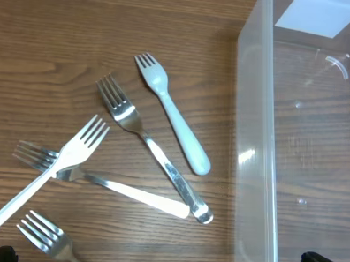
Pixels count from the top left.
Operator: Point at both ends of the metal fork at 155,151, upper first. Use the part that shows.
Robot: 99,79 and 210,221
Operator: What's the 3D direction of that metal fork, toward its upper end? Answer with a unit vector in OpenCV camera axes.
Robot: (-0.62, -0.78, 0.11)
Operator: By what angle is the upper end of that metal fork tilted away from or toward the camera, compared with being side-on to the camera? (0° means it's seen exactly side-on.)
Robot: 6 degrees away from the camera
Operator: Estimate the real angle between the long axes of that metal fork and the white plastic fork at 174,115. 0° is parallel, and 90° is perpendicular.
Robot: 12 degrees
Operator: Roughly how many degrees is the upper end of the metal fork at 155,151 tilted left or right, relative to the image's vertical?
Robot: 38 degrees left
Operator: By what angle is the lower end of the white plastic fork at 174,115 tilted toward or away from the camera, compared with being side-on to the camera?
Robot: 14 degrees toward the camera
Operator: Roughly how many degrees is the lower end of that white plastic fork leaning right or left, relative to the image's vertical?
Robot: 28 degrees right
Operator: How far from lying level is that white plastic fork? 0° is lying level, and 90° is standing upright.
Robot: 1 degree
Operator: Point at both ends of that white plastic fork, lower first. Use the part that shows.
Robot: 205,174 and 141,52
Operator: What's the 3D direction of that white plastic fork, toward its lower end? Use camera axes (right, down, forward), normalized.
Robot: (0.45, 0.87, -0.18)
